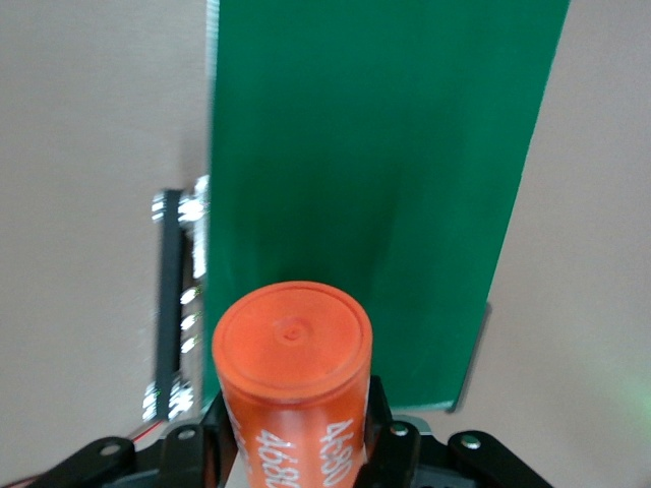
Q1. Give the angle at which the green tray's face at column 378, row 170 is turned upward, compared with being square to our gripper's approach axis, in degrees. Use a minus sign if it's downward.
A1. -15

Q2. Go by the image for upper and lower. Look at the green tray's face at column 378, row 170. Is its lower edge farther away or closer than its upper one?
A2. Farther away.

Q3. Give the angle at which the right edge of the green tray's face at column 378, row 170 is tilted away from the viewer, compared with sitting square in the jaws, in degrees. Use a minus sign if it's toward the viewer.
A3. 8

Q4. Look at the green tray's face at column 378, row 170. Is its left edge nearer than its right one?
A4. Yes.

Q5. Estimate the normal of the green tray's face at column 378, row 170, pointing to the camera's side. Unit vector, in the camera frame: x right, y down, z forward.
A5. x=0.13, y=0.33, z=-0.93

